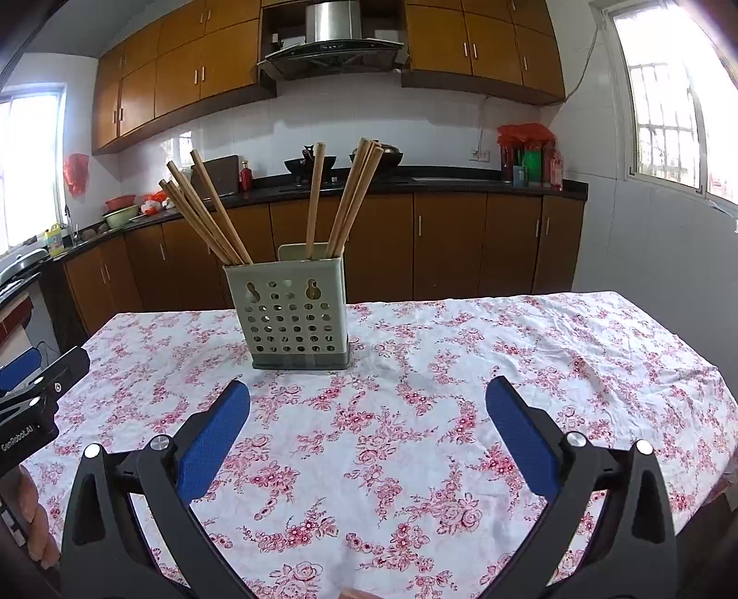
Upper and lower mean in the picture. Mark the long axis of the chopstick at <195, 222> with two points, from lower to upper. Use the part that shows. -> <229, 265> and <163, 178>
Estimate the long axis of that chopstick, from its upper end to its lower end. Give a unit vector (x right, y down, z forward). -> (0.36, 0.65, 0.67)
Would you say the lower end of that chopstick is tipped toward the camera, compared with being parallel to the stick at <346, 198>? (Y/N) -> Y
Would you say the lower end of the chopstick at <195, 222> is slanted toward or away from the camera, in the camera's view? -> Away.
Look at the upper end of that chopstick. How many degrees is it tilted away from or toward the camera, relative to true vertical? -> Toward by 4°.
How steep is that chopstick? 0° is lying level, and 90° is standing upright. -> 62°.
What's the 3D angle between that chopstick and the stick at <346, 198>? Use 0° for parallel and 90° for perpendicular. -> 40°.
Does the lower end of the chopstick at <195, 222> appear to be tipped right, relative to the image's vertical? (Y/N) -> Y
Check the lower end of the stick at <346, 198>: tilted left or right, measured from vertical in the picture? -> Left.
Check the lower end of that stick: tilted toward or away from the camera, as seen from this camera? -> Away.
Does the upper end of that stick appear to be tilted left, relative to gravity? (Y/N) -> N
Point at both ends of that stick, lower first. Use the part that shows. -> <327, 257> and <367, 139>
